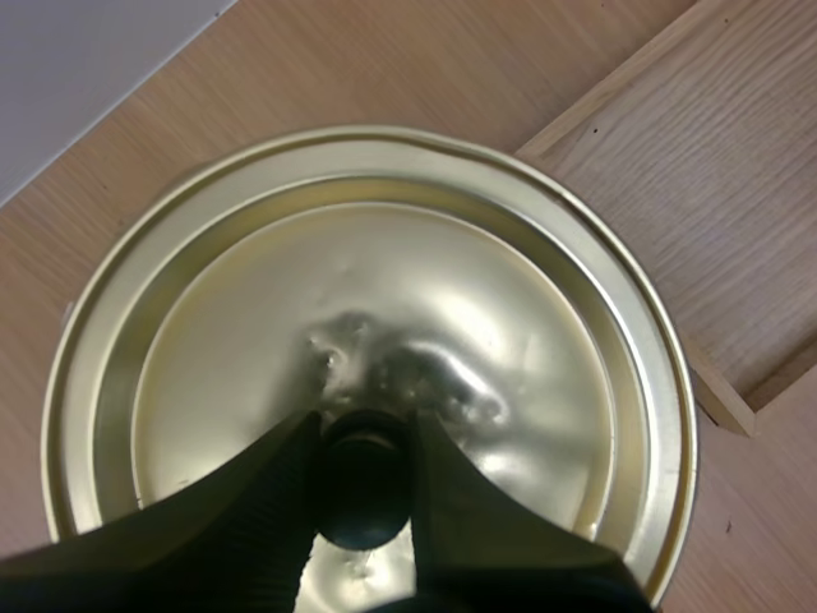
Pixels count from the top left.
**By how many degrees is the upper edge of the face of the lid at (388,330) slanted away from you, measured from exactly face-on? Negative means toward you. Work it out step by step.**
Normal (right, down, forward): x=-0.01, y=0.05, z=-1.00
Result: -6

